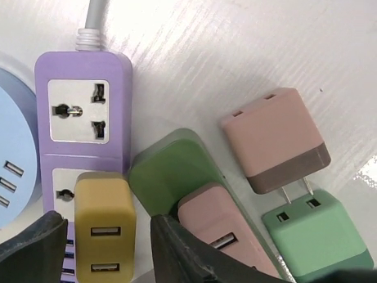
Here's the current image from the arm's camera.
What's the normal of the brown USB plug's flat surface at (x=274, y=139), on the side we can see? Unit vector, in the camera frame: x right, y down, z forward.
[0.03, 0.17, -0.99]

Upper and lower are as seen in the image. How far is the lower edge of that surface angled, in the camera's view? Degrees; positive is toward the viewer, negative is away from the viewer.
-10

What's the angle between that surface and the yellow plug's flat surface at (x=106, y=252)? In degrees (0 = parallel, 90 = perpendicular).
10 deg

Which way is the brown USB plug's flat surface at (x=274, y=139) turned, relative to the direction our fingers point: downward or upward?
Upward

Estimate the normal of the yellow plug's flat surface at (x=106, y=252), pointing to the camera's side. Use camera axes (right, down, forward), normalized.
[0.21, 0.16, -0.96]

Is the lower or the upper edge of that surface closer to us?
The upper edge

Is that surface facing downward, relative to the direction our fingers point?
No

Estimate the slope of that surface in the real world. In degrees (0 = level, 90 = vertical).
10 deg

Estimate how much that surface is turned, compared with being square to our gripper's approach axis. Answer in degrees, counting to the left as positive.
1

